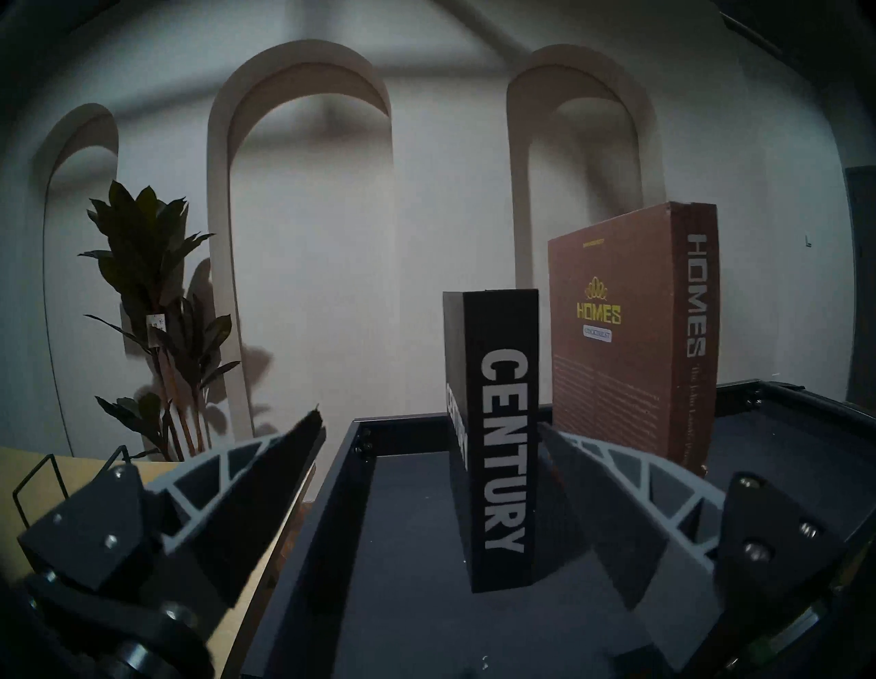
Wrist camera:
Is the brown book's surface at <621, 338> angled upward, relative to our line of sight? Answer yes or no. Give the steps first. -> Normal (right, down, forward): [-0.99, 0.10, -0.11]
Result: no
